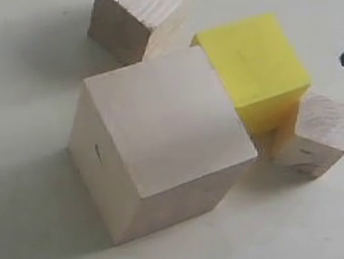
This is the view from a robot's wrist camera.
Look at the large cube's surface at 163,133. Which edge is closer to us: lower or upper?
The lower edge.
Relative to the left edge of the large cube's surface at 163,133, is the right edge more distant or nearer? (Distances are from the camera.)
More distant.
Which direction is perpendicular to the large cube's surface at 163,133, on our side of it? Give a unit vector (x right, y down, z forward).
x=0.26, y=-0.49, z=-0.84
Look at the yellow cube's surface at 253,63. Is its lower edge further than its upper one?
No.
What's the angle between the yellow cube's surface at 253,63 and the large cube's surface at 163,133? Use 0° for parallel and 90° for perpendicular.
1°.
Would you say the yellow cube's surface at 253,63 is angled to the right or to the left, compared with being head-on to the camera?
To the right.
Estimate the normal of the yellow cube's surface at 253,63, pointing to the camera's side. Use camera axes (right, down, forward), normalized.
x=0.27, y=-0.49, z=-0.83
